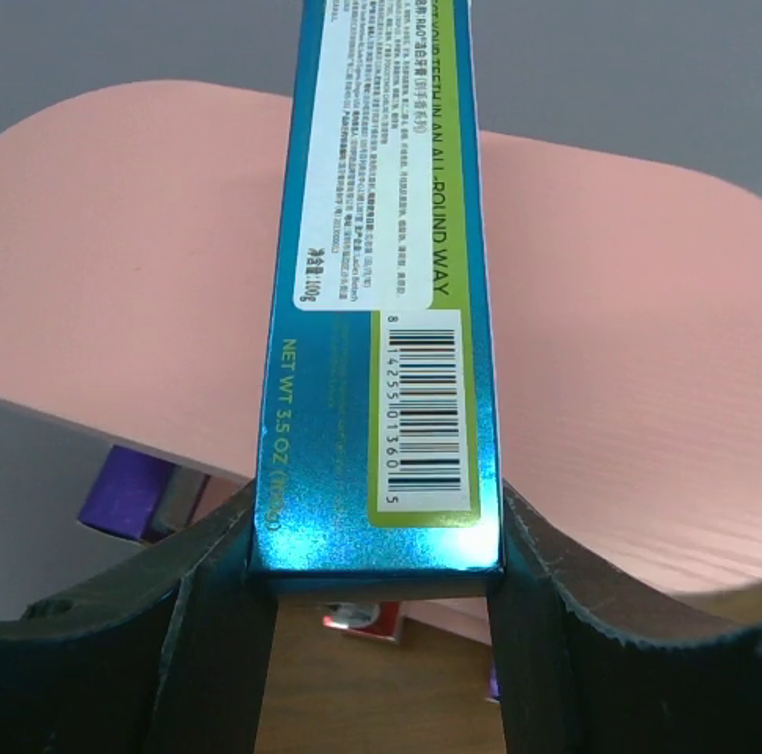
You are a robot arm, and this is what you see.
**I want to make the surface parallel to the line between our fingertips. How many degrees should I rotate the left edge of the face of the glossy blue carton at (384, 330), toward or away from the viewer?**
turn it toward the viewer by 1°

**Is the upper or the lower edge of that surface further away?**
the upper edge

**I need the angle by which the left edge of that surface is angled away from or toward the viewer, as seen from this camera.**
away from the viewer by 4°

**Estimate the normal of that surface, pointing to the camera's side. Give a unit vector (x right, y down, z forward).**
(-0.06, -0.41, -0.91)

